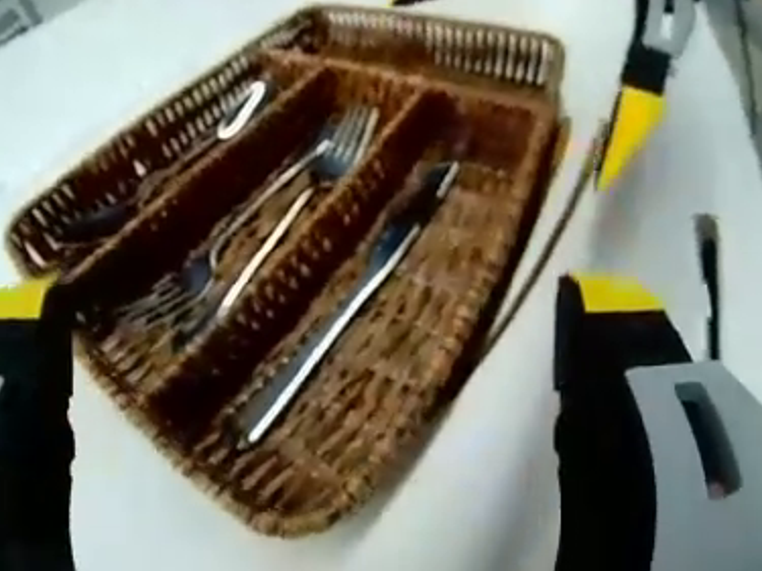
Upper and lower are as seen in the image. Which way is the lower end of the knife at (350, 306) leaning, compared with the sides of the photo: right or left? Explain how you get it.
Ends: lower (235, 439); upper (451, 159)
Result: Left
